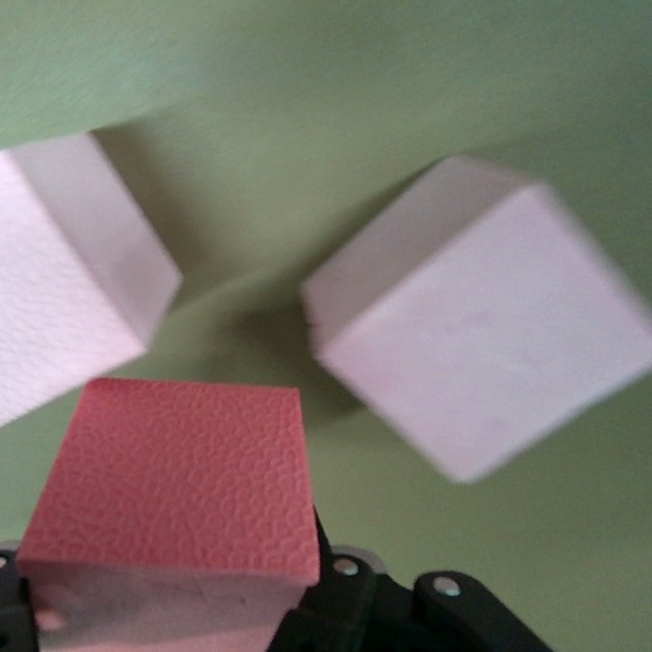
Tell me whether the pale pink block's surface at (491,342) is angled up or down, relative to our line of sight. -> Down
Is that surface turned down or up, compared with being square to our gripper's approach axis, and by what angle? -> 18° down
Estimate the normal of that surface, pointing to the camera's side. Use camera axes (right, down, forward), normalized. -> [0.08, 0.39, -0.92]
